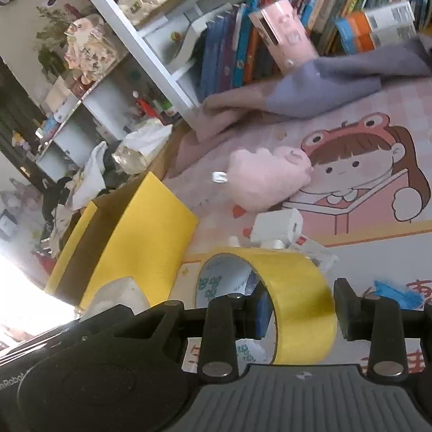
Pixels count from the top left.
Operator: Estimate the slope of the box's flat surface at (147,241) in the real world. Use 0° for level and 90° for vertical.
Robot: 90 deg
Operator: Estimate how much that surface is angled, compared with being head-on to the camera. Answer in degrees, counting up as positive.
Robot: 5
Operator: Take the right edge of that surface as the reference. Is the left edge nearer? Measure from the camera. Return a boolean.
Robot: True
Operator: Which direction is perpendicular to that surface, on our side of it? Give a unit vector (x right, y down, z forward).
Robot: (0.72, -0.14, -0.68)
